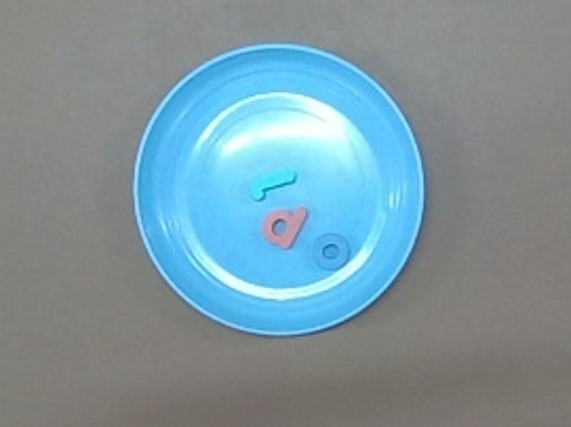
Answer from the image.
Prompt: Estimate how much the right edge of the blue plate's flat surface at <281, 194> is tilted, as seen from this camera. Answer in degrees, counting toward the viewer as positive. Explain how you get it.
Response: Normal (right, down, forward): (-0.06, 0.02, -1.00)
Result: 4

